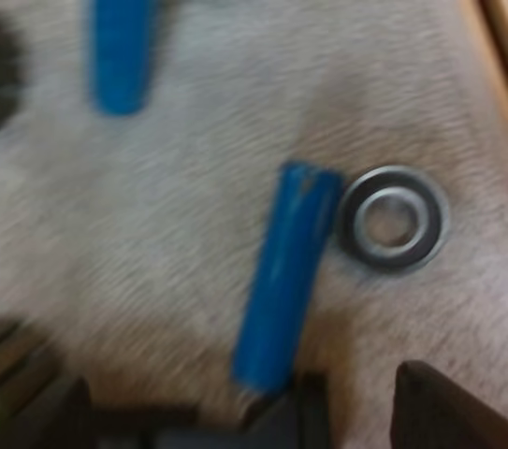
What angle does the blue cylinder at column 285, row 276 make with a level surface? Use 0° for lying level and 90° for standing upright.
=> 5 degrees
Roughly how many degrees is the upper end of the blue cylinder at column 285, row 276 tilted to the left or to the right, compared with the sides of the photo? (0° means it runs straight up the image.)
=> 14 degrees right
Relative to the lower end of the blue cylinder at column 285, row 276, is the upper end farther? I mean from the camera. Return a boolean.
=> false
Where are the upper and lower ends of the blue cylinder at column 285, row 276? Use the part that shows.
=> column 314, row 165 and column 257, row 391
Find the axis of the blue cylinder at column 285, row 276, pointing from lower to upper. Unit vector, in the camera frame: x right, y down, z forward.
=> x=0.22, y=-0.95, z=-0.23
